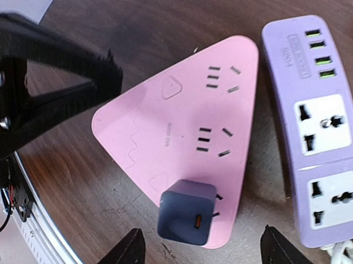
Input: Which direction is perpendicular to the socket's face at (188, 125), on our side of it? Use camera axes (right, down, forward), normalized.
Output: (-0.23, -0.05, -0.97)
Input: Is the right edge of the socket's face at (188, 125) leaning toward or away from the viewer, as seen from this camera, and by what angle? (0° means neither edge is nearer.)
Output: Toward by 10°
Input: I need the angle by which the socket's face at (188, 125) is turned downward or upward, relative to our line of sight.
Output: Up by 5°
